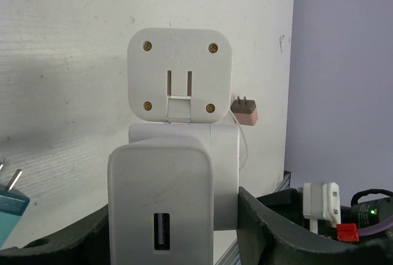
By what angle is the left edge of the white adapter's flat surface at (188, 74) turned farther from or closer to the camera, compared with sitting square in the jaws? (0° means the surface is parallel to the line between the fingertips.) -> farther from the camera by 2 deg
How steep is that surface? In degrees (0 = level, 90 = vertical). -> 56 deg
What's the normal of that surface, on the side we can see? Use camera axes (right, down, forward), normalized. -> (-0.04, 0.02, -1.00)
